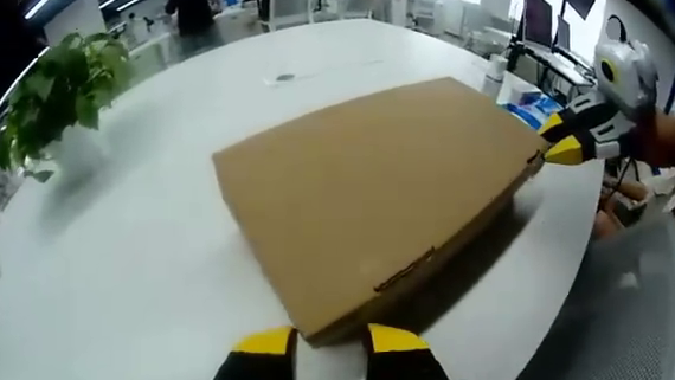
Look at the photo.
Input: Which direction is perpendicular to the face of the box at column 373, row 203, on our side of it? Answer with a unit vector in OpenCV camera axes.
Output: [0.00, -0.65, -0.76]
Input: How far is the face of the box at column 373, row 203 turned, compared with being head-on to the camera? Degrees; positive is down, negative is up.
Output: -38
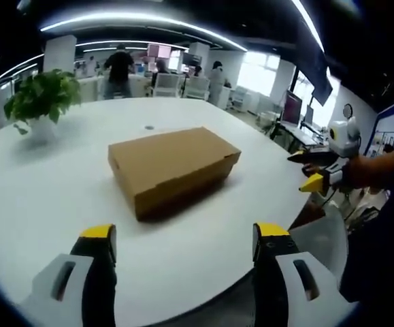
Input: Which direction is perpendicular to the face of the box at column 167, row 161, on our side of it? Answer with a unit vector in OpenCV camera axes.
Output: [0.23, -0.78, -0.58]
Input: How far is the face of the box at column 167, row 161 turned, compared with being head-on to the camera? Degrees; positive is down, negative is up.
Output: -53
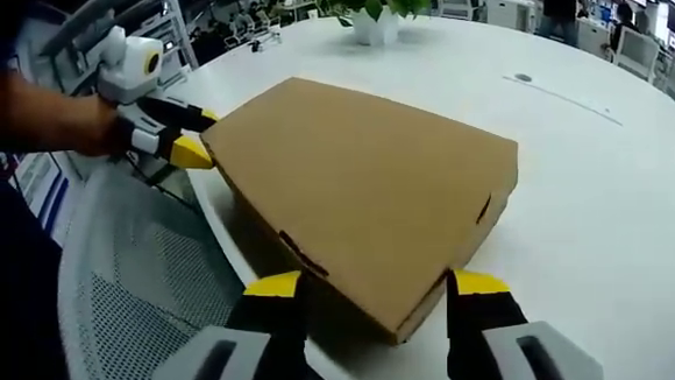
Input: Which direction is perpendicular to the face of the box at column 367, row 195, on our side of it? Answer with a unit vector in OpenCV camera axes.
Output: [-0.25, -0.67, -0.70]
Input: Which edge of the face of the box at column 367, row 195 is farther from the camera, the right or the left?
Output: Left
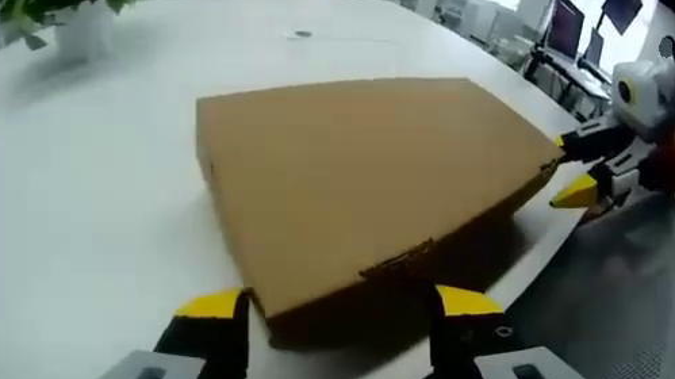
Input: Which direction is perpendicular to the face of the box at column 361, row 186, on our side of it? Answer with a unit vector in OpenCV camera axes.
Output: [0.15, -0.65, -0.74]
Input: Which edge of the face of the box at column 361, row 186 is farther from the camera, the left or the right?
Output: Right
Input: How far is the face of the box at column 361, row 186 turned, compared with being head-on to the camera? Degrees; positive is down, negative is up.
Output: -43
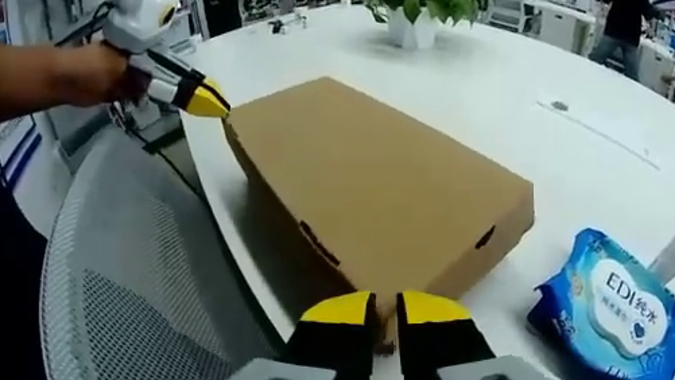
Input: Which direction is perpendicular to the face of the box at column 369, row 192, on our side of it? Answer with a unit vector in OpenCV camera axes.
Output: [-0.15, -0.72, -0.68]
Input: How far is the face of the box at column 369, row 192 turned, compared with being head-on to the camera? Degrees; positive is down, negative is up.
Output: -46
